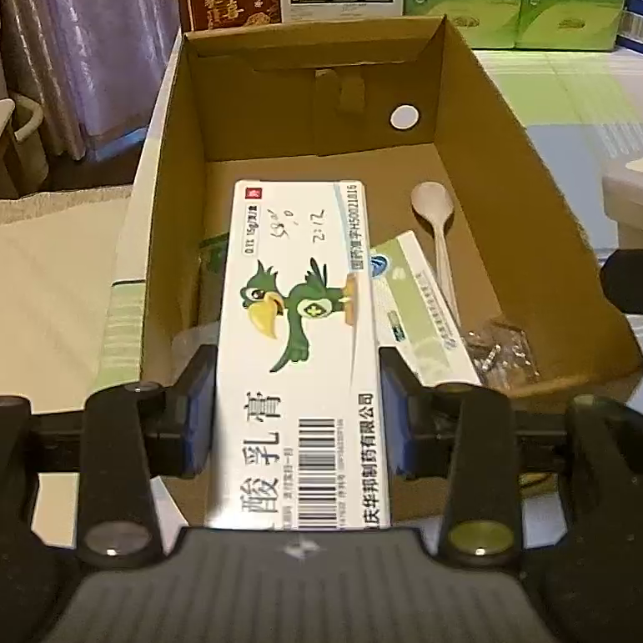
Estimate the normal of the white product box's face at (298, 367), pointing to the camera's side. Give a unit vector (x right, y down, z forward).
x=0.04, y=-0.52, z=-0.85
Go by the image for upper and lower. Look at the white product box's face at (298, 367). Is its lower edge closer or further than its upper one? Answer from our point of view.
closer
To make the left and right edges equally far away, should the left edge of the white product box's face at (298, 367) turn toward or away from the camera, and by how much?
0°
